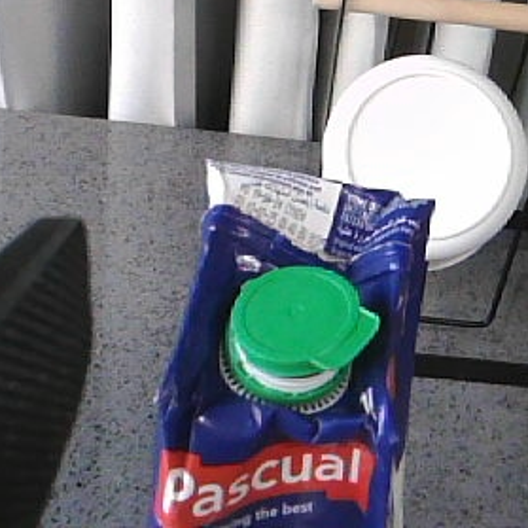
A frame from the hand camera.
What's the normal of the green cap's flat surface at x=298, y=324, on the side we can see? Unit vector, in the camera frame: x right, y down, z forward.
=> x=-0.12, y=-0.70, z=-0.70
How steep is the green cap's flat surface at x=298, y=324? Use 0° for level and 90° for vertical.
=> 12 deg
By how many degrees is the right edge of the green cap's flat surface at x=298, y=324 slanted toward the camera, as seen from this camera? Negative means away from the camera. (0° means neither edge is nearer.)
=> 7
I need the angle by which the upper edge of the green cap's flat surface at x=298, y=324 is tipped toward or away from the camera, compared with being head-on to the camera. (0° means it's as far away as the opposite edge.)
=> 41 deg away
